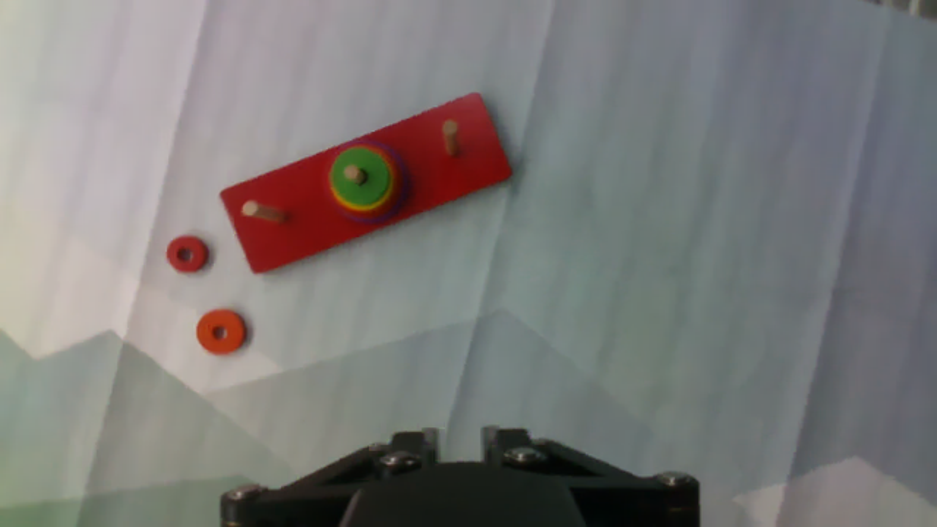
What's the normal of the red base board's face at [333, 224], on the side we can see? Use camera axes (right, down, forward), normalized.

x=0.02, y=0.04, z=-1.00

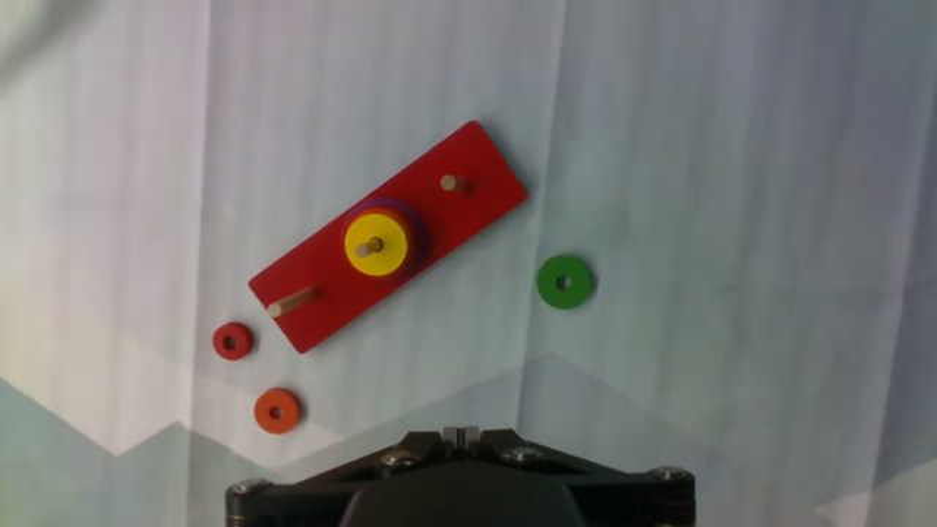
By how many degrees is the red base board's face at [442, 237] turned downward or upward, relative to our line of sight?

6 deg down

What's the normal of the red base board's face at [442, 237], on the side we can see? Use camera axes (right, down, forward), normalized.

x=-0.08, y=0.14, z=-0.99

